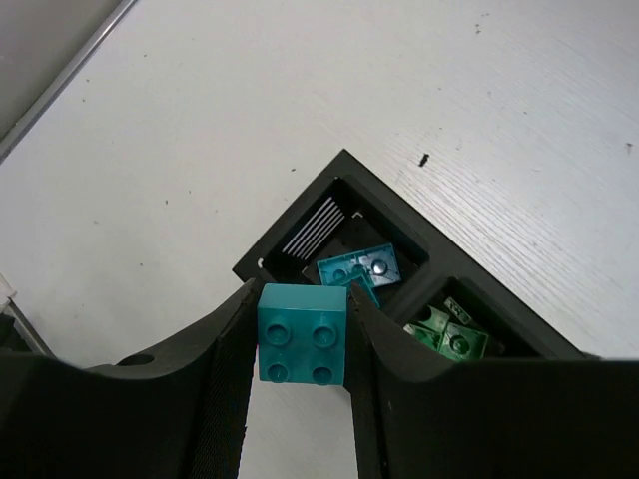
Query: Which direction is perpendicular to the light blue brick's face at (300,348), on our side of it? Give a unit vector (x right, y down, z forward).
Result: (0.00, 0.19, -0.98)
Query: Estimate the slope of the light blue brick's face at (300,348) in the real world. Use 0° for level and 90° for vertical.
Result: 22°
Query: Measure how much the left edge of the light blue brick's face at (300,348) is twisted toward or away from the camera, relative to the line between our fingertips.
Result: 0°
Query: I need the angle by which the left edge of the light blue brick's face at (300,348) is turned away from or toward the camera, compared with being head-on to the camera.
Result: away by 3°
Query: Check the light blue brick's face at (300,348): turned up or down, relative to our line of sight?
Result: down
